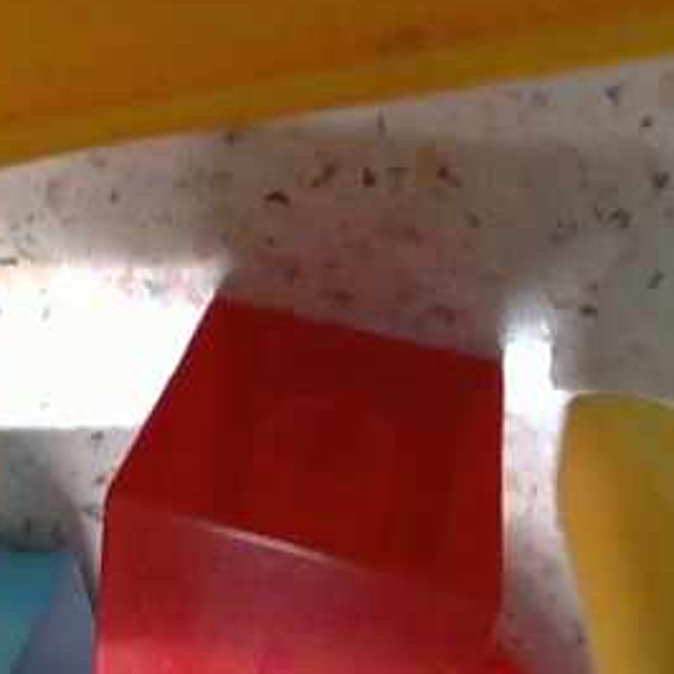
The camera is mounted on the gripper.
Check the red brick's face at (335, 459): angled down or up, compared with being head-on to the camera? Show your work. Normal (right, down, forward): (0.16, -0.80, -0.58)
Result: Up.
